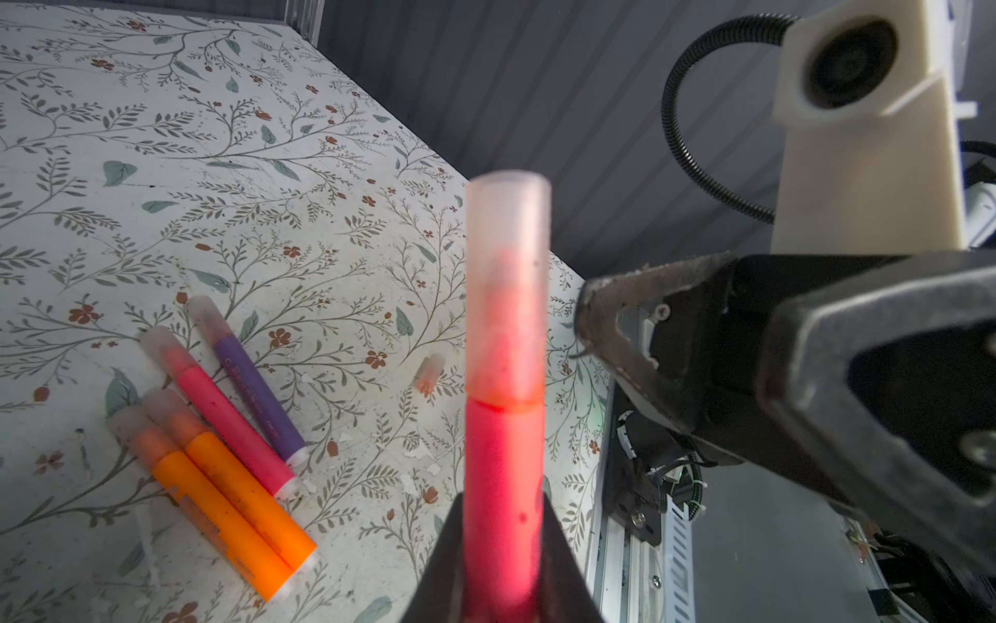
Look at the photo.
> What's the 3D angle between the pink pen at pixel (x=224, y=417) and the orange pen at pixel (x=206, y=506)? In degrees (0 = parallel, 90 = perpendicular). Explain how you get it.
Ends: upper (x=149, y=329); lower (x=291, y=495)
Axis, lower to upper (right, down, forward): [-0.71, -0.70, 0.07]
Other ends: upper (x=118, y=411); lower (x=287, y=595)
Other axis, lower to upper: [-0.73, -0.68, 0.04]
Result: 2 degrees
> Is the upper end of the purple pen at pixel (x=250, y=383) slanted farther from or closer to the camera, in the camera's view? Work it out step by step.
Ends: upper (x=195, y=296); lower (x=301, y=464)
Axis, lower to upper (right, down, forward): [-0.65, -0.74, 0.18]
Result: Farther
